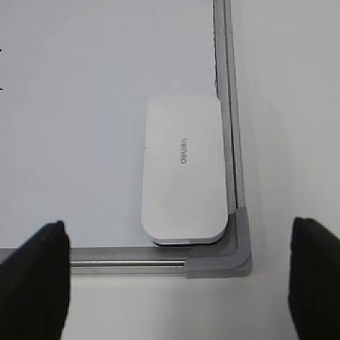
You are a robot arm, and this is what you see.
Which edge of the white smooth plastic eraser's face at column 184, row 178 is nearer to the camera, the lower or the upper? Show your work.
Normal (right, down, forward): [-0.07, -0.54, -0.84]
Result: The lower edge.

